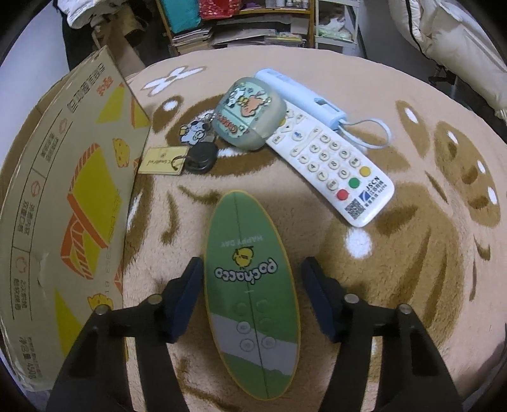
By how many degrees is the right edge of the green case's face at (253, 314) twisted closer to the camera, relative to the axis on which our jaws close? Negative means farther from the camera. 5
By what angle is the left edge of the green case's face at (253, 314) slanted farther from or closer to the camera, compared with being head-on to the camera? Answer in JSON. {"direction": "farther", "degrees": 5}
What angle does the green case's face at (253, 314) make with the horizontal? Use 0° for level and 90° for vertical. 2 degrees.
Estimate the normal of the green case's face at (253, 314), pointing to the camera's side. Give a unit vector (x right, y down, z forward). x=-0.09, y=-0.38, z=-0.92
